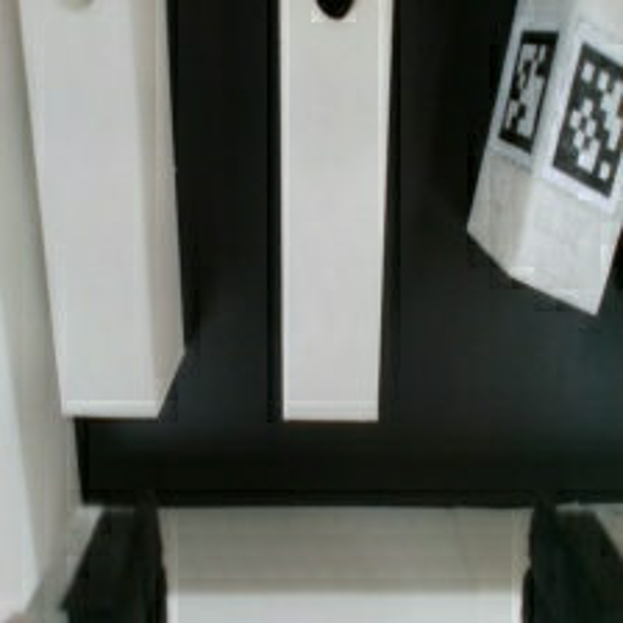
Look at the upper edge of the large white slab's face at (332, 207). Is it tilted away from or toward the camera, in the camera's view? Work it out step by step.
Normal (right, down, forward): x=-0.02, y=0.33, z=-0.94
Result: Toward.
